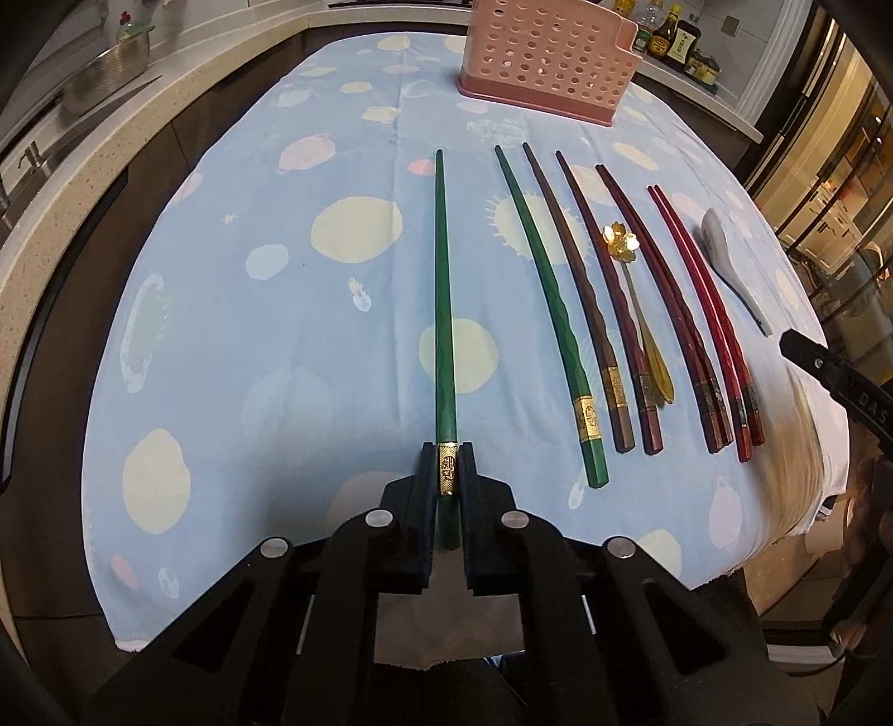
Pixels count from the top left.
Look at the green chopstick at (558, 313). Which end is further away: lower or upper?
the upper end
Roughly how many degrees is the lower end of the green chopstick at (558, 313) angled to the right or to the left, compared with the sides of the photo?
to the right by 17 degrees
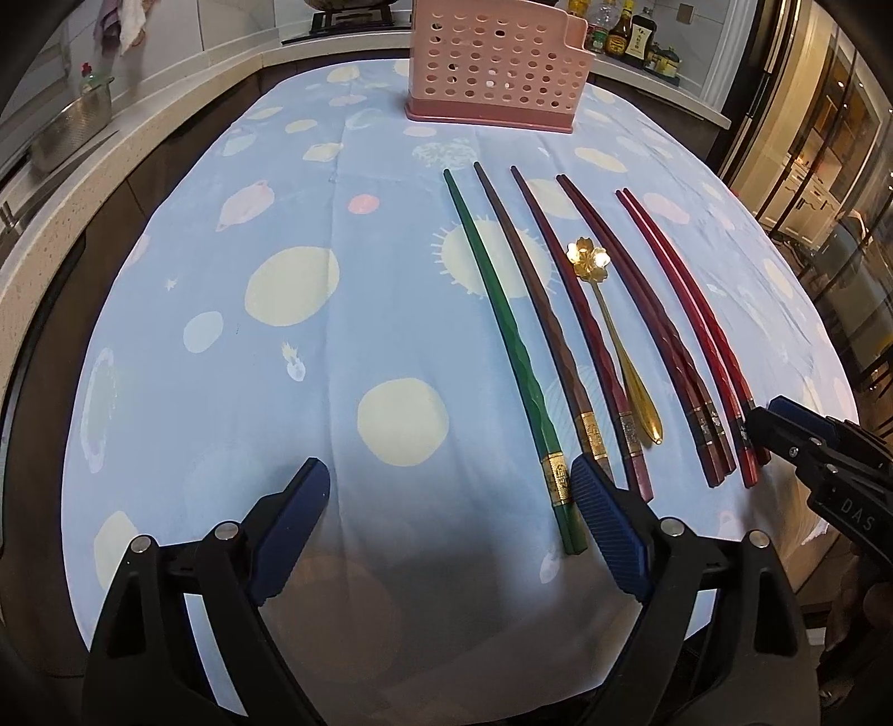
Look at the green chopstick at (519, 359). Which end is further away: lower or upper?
the upper end
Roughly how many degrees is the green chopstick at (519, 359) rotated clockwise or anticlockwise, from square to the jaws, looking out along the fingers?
anticlockwise by 16 degrees
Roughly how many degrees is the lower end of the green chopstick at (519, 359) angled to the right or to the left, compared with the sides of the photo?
to the right by 19 degrees
